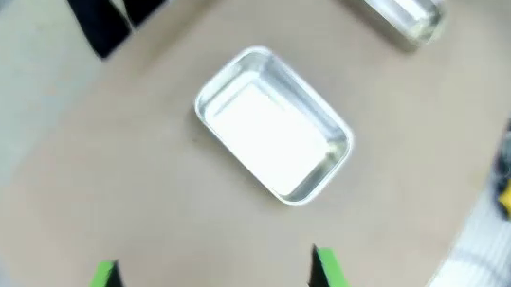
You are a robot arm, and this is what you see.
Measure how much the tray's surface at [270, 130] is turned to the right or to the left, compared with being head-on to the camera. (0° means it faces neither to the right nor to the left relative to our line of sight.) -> Right by 13 degrees
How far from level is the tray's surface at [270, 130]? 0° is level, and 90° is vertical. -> 0 degrees
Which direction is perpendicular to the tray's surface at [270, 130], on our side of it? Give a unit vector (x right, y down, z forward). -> x=0.18, y=-0.19, z=-0.97
